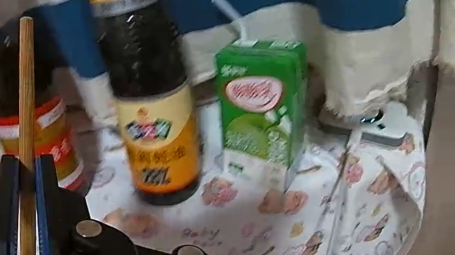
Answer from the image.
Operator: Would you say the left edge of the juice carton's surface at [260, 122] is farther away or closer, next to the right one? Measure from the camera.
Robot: Farther away
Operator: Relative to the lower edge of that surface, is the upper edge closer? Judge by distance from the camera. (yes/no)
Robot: Yes
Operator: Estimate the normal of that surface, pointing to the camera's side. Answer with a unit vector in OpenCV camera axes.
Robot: (-0.49, 0.47, -0.73)
